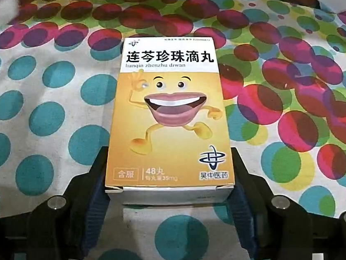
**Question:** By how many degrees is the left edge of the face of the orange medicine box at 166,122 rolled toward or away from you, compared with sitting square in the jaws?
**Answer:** Toward by 1 degree

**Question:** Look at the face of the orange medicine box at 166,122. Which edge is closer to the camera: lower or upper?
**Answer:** Lower

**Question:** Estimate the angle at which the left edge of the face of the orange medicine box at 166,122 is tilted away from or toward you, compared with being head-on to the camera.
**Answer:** Toward by 1 degree

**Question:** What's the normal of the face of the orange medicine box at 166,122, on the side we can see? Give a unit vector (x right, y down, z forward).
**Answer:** (0.04, -0.45, -0.89)

